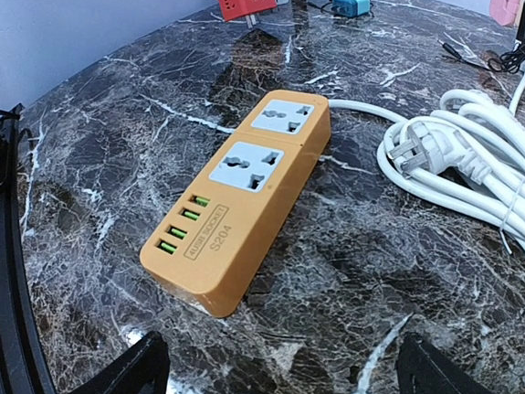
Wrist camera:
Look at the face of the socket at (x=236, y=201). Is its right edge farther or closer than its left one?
closer
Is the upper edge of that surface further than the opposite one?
yes
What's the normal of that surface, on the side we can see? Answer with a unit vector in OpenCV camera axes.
(-0.16, -0.64, -0.75)
